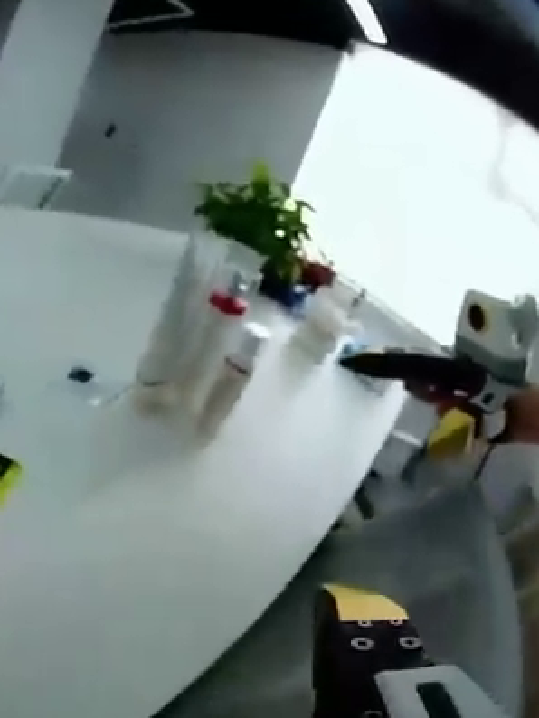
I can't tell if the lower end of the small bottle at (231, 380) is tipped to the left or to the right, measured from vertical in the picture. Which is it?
Left.

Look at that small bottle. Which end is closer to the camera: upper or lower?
Upper.

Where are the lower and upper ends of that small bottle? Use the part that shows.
(201, 434) and (260, 325)

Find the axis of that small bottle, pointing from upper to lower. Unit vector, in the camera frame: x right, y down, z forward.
[-0.49, 0.83, 0.29]

